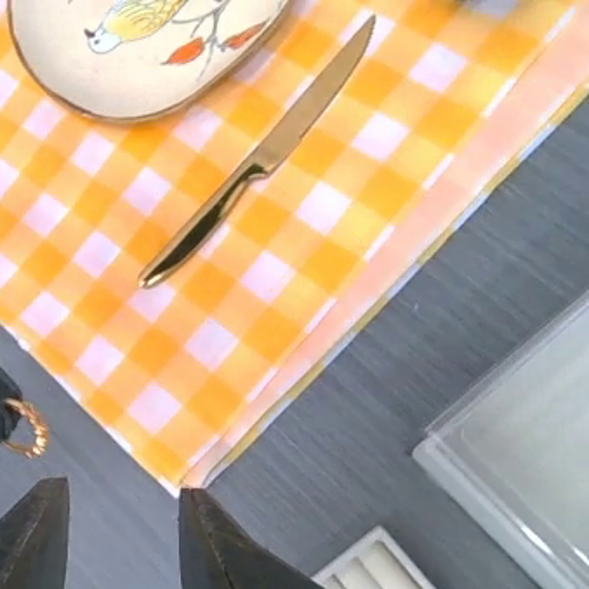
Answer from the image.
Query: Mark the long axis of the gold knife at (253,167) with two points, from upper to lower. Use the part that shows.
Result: (382,26) and (143,287)
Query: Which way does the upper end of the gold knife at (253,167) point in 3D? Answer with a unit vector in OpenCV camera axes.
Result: [0.67, -0.72, 0.18]
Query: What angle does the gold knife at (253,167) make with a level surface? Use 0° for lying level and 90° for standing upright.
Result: 1°
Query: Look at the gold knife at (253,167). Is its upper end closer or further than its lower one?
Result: further
